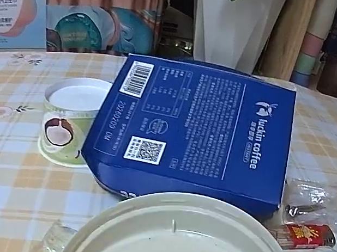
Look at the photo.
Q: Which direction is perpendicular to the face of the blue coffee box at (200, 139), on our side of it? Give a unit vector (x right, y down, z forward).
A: x=-0.07, y=-0.58, z=-0.81
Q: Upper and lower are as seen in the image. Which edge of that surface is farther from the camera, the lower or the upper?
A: upper
